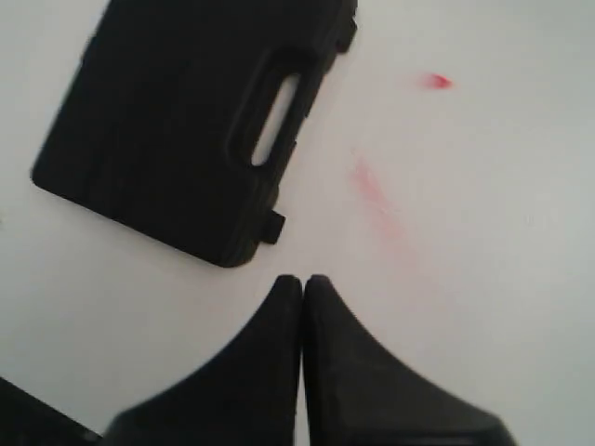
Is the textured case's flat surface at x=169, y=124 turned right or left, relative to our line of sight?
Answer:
left
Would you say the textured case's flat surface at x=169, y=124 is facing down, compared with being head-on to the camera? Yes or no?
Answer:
no
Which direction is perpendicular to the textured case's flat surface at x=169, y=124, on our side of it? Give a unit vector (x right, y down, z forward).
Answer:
[-0.26, -0.08, -0.96]
